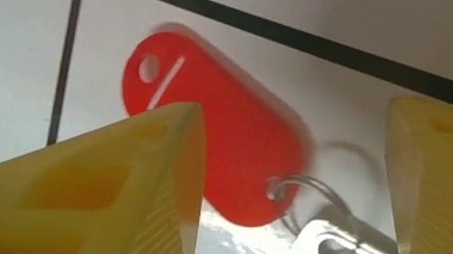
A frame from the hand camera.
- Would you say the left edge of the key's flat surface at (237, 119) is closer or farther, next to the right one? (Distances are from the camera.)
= farther
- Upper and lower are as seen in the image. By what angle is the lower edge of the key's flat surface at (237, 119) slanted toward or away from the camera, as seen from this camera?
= away by 13°
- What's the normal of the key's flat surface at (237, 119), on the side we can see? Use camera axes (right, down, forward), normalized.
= x=-0.55, y=0.19, z=-0.82
